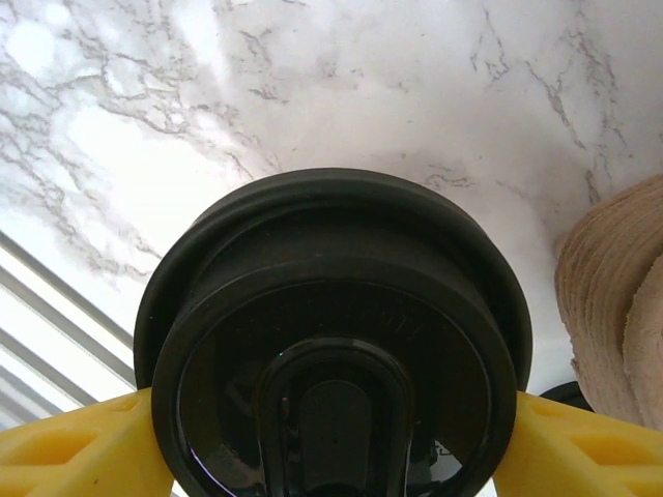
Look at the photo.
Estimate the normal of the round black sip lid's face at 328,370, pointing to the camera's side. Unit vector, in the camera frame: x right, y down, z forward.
x=-0.01, y=0.24, z=-0.97
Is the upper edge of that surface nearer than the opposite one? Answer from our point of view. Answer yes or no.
yes
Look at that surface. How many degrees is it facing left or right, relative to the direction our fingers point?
0 deg
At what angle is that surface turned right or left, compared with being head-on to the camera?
left by 1 deg
